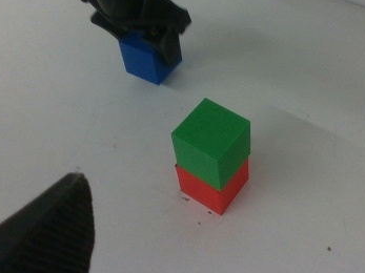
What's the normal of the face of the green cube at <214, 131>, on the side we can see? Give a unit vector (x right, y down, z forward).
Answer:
x=-0.09, y=-0.55, z=-0.83
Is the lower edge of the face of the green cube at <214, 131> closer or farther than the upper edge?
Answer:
Closer
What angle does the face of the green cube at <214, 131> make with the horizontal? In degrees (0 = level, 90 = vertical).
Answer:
1°
